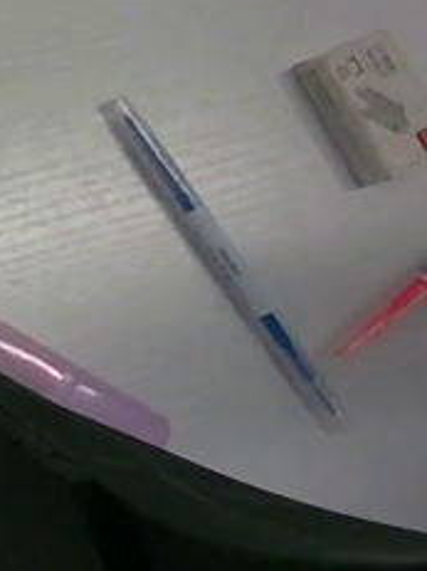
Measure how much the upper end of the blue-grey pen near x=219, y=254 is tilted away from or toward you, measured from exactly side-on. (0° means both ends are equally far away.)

Toward by 10°

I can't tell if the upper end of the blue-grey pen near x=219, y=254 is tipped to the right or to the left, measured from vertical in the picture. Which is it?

Left

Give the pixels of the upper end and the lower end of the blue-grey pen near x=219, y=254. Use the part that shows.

x=111, y=100 and x=339, y=426

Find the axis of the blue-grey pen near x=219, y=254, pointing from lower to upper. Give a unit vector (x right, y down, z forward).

x=-0.50, y=-0.84, z=-0.19

